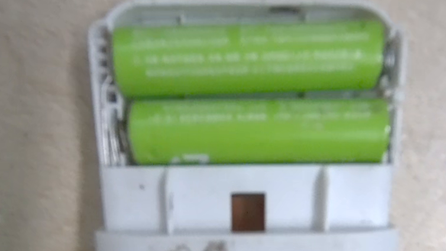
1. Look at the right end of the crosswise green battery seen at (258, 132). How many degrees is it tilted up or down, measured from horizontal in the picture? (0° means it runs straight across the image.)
1° down
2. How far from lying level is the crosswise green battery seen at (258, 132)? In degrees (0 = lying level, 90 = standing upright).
1°
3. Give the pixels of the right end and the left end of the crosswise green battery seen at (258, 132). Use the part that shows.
(389, 134) and (127, 130)
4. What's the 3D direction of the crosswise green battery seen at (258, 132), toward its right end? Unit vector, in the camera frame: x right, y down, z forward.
x=1.00, y=0.00, z=-0.07
